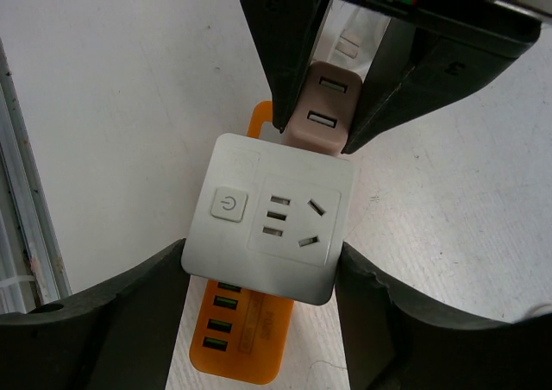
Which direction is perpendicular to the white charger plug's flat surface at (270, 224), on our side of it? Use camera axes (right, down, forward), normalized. (0.03, -0.24, -0.97)
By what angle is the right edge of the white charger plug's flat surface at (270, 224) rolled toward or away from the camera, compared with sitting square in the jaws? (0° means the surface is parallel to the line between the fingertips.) 1 deg away.
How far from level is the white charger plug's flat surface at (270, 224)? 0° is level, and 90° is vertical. 3 deg.
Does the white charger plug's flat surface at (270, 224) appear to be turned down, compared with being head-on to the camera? No.
